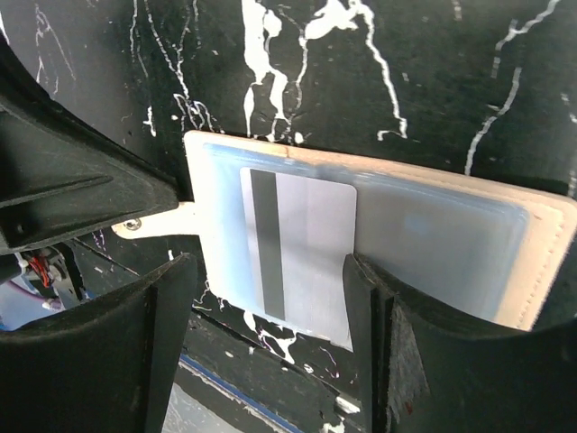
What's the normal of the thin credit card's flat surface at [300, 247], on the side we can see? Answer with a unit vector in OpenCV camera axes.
x=-0.49, y=0.42, z=-0.77
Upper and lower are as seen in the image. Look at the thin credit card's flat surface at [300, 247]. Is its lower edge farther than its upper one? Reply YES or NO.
YES
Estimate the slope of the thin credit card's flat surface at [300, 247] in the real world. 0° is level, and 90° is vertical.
2 degrees
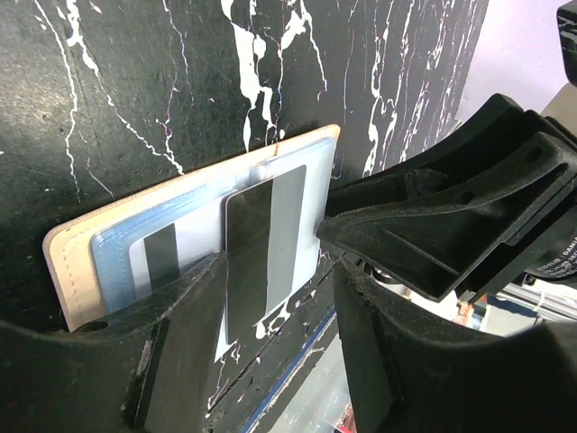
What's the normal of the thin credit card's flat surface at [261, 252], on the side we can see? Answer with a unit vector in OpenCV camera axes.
x=0.81, y=0.36, z=-0.47
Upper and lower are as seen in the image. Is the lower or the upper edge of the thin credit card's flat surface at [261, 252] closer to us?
the upper edge
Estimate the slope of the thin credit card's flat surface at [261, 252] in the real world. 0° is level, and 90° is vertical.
2 degrees
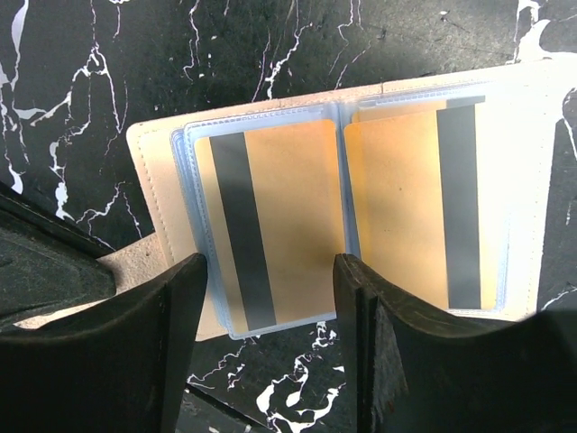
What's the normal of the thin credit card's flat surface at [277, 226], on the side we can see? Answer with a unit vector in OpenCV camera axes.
x=0.07, y=0.36, z=-0.93
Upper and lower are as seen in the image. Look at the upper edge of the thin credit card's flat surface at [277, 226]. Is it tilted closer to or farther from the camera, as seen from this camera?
closer to the camera
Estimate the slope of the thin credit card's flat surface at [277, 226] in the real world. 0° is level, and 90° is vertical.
20 degrees
